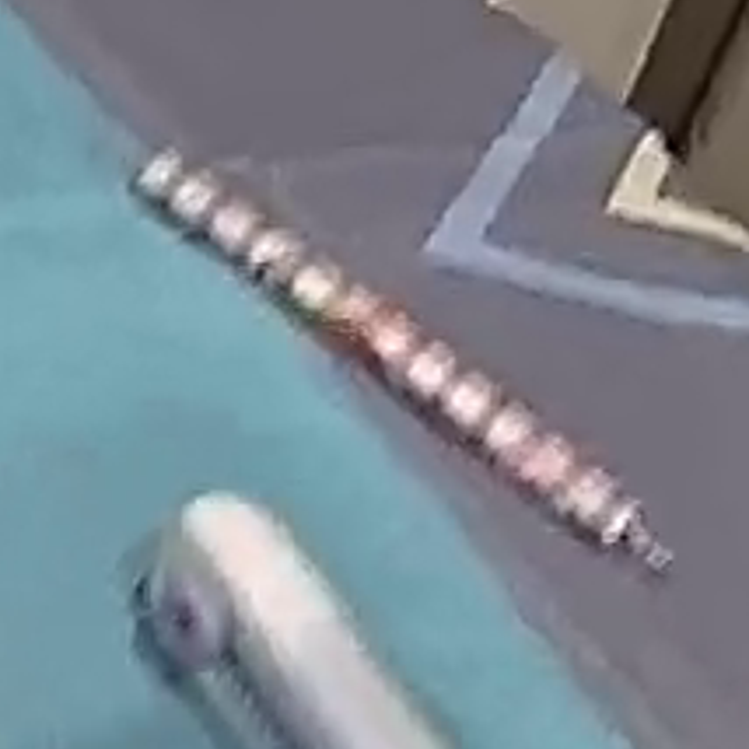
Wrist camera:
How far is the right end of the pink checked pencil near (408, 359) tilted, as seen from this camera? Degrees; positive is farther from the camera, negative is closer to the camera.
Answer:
-12
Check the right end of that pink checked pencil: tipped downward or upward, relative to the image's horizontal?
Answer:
downward
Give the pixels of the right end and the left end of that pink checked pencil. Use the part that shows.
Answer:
(666, 563) and (143, 162)
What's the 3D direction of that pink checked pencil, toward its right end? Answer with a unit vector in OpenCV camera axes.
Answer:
(0.79, 0.58, -0.21)
